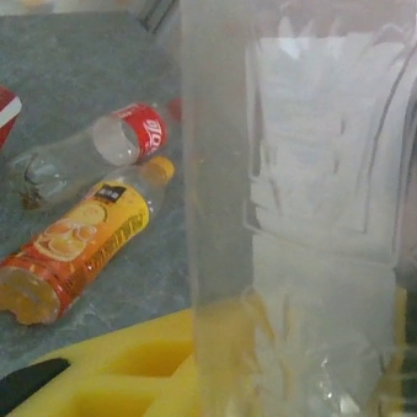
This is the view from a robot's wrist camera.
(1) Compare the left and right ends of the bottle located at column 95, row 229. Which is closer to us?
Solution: The left end.
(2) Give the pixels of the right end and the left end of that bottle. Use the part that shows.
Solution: column 166, row 158 and column 7, row 314
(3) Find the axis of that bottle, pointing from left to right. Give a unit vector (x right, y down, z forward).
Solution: (0.37, -0.56, 0.74)
